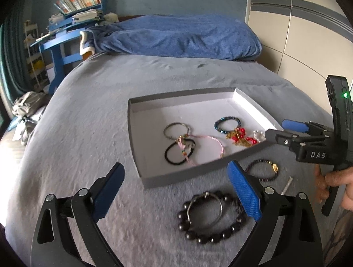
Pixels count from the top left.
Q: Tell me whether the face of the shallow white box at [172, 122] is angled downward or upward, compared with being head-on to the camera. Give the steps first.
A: Normal (right, down, forward): [0.05, -0.71, -0.70]
Result: Upward.
